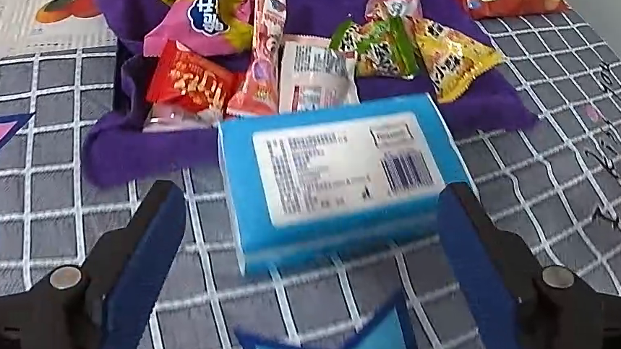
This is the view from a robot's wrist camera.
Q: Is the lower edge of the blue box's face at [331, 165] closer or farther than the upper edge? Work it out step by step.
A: Normal (right, down, forward): x=0.14, y=-0.48, z=-0.87
Result: Closer.
